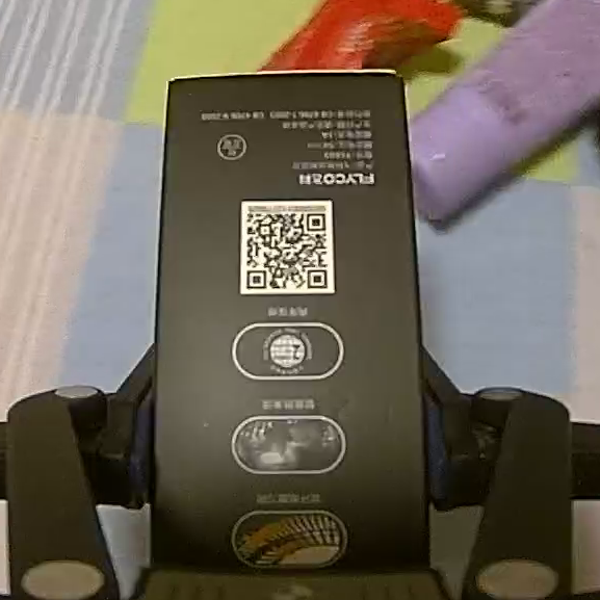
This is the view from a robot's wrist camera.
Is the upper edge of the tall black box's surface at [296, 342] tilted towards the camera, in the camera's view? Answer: no
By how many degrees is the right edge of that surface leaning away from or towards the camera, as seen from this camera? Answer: towards the camera by 2°
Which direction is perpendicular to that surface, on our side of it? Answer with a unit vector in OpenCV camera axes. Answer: [-0.03, -0.21, -0.98]
